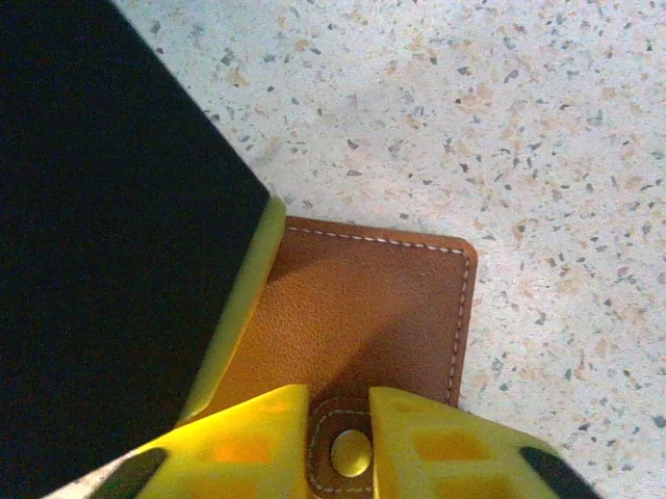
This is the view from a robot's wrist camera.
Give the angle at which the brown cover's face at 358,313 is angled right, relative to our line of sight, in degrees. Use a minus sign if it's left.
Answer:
7
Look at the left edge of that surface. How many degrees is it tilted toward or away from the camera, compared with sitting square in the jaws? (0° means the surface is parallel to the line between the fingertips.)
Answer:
toward by 4 degrees
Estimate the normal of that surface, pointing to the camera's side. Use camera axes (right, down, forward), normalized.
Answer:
(0.06, -0.05, -1.00)
